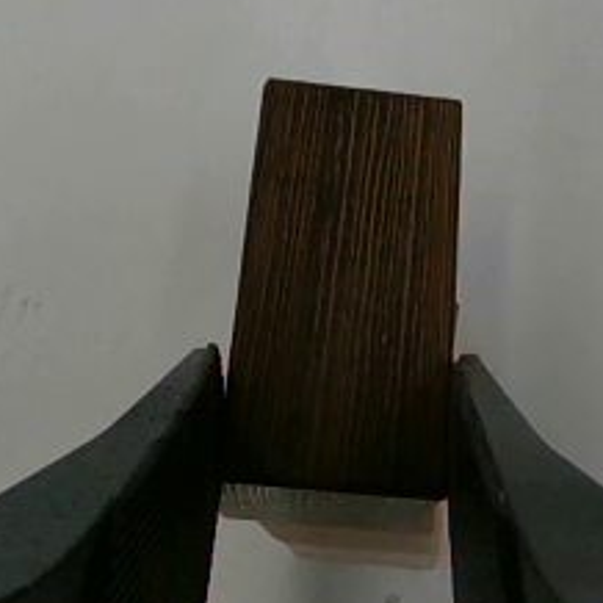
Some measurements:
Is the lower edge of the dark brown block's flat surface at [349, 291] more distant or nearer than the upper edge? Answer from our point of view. Nearer.
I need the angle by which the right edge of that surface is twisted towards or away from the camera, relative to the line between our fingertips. Away by 4 deg.
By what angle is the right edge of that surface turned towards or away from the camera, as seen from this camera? Away by 3 deg.
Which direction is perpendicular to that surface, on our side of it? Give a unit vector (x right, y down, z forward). [0.00, -0.32, -0.95]
